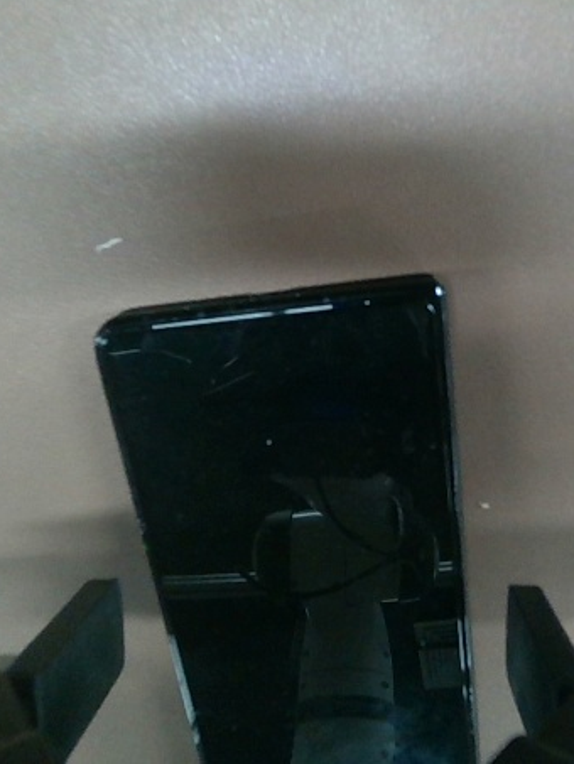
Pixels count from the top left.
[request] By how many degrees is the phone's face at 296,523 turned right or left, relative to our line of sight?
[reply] Left by 6°
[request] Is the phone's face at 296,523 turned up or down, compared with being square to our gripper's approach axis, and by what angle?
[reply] Down by 10°
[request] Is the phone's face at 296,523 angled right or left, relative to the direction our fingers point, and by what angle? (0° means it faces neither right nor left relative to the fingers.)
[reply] 0°
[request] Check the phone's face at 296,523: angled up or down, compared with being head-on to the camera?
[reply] Down
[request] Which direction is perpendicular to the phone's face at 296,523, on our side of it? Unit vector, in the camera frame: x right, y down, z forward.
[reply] (-0.11, 0.31, -0.94)
